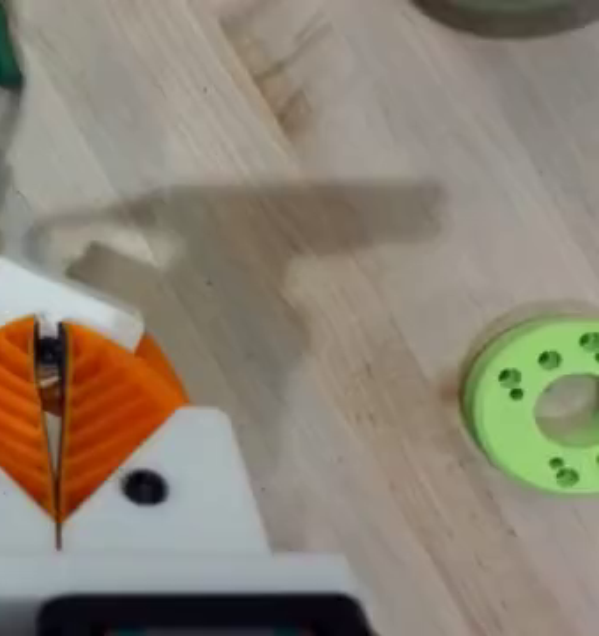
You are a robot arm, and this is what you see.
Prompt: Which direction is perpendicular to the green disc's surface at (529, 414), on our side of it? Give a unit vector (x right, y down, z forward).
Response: x=0.14, y=0.14, z=-0.98

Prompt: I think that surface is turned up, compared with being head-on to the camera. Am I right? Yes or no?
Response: no

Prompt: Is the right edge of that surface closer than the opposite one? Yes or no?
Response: no

